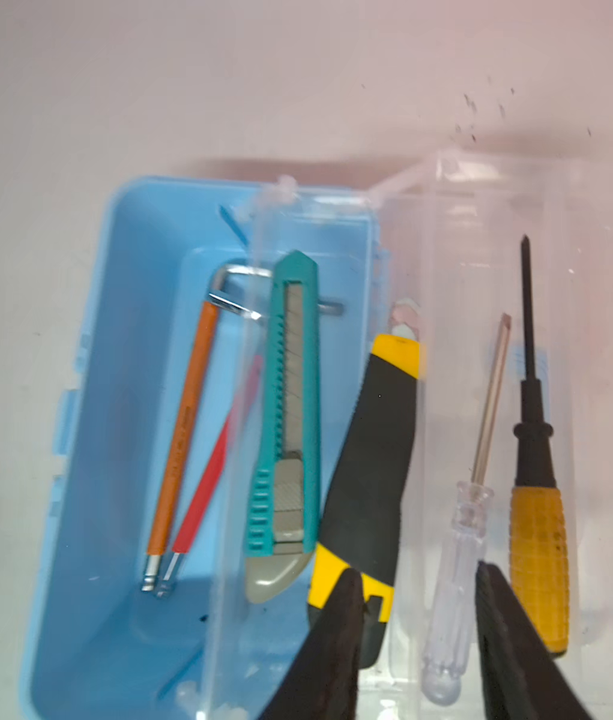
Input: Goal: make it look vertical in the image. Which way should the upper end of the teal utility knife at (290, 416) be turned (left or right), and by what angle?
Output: turn it 2 degrees left
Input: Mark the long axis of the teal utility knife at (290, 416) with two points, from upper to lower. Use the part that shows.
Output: (297, 251) and (282, 601)
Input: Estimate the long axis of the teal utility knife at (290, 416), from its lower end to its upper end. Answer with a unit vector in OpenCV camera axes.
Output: x=0.03, y=-0.97, z=0.24
